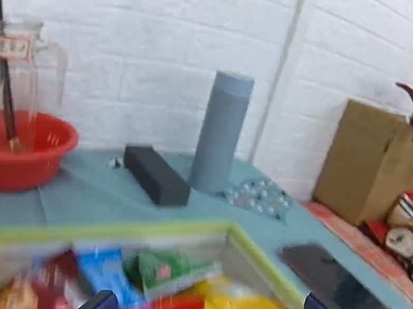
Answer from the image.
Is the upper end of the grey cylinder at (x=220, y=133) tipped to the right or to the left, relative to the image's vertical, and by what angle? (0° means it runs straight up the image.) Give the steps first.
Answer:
Ends: upper (x=233, y=73); lower (x=206, y=193)
Result: right by 13 deg
